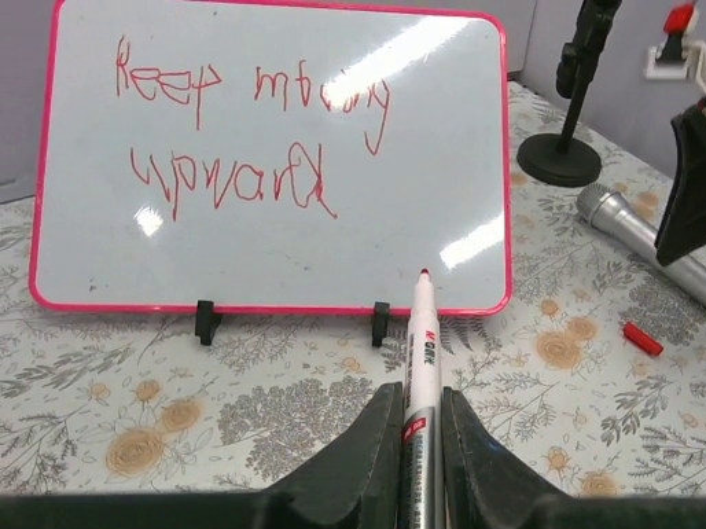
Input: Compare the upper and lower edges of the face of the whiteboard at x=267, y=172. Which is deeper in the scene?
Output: The upper edge.
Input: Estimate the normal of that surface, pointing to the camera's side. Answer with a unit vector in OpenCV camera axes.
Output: (-0.04, -0.23, -0.97)
